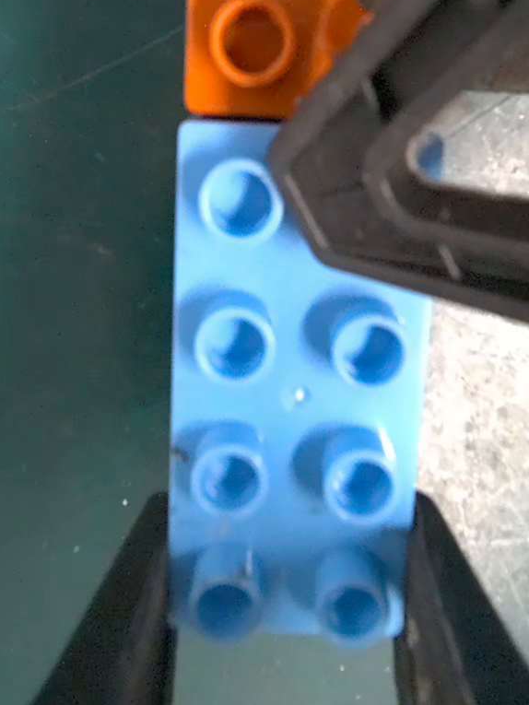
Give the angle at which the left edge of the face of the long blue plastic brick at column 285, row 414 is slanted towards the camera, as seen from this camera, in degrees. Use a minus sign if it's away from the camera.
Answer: 2
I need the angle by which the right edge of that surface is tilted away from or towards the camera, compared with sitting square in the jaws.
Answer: away by 2°
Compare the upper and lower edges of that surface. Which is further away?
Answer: lower
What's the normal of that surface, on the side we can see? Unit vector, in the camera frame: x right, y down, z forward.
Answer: x=0.00, y=0.30, z=-0.95
